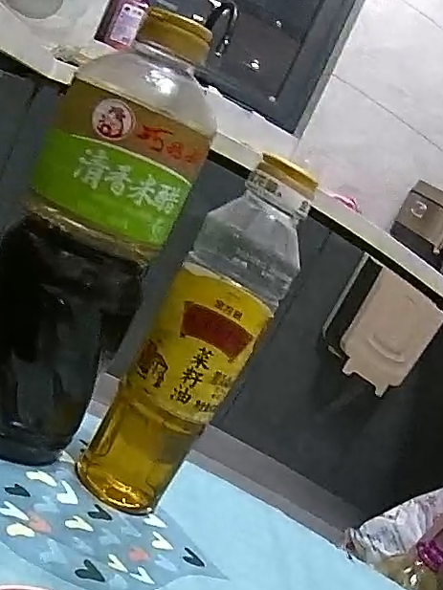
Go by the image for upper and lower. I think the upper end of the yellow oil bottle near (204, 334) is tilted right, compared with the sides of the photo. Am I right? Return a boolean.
True

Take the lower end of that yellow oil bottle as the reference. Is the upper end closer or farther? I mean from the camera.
Closer

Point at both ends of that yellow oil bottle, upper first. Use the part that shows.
(294, 163) and (107, 505)

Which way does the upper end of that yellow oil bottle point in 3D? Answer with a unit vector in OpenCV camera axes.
[0.49, -0.87, -0.10]

